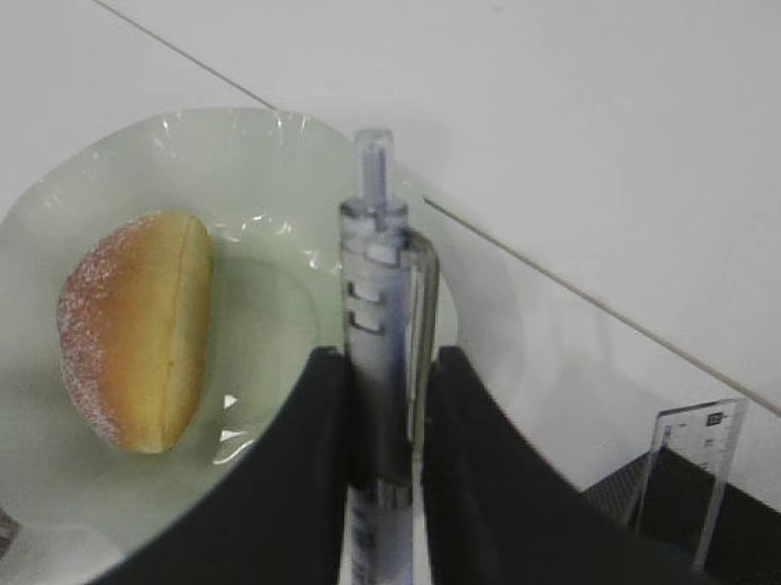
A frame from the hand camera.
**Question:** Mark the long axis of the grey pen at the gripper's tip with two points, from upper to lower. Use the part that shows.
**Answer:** (376, 129) and (391, 584)

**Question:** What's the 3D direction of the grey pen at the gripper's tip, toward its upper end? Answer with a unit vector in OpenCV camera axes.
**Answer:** (-0.03, -0.94, -0.34)

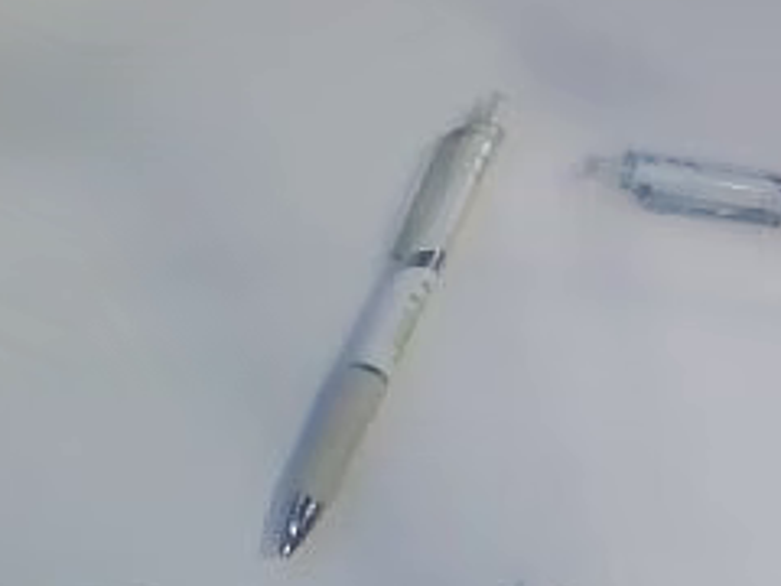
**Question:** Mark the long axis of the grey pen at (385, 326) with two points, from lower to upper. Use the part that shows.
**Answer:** (280, 554) and (491, 97)

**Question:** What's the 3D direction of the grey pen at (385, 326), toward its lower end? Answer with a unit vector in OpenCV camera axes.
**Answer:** (-0.39, 0.84, -0.37)

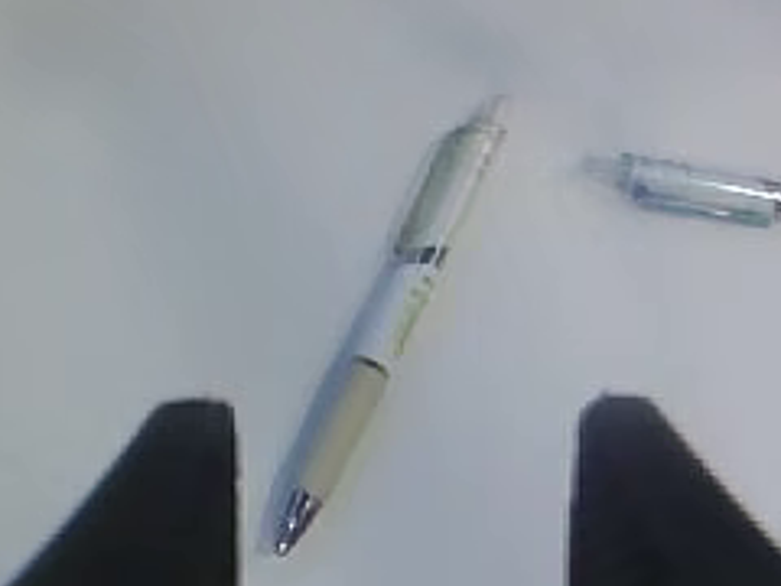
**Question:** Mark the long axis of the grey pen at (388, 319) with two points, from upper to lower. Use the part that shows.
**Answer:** (494, 95) and (278, 555)

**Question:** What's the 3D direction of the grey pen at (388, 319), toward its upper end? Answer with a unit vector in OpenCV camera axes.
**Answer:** (0.40, -0.84, 0.36)

